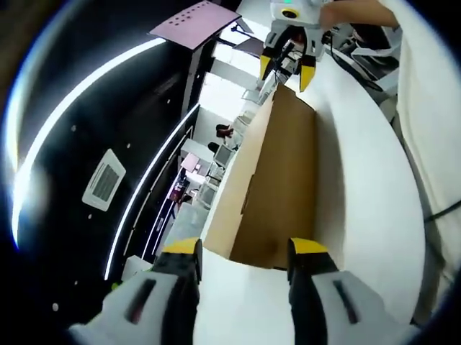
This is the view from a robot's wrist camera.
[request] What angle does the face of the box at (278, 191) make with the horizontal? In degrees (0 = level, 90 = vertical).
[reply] 85 degrees
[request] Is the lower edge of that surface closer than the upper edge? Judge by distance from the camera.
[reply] yes
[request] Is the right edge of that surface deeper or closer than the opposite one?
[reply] deeper
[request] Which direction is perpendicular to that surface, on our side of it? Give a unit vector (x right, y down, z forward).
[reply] (0.39, -0.35, -0.85)
